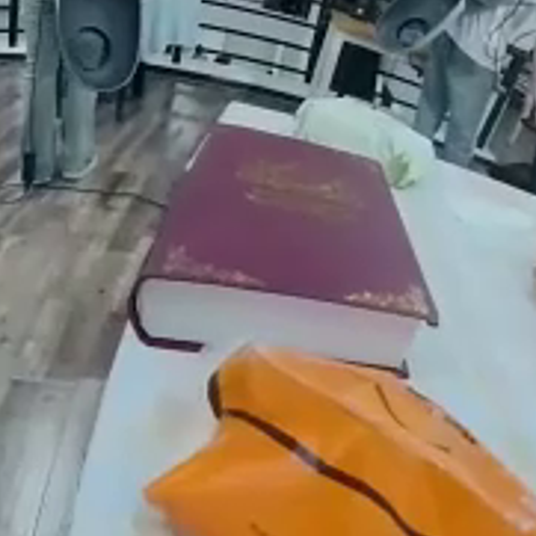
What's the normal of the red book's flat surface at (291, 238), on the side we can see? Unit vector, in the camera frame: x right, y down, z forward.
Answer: x=0.16, y=-0.83, z=-0.54
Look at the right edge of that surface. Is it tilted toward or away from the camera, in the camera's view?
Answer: away from the camera
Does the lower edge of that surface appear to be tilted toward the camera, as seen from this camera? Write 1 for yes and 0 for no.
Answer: 1
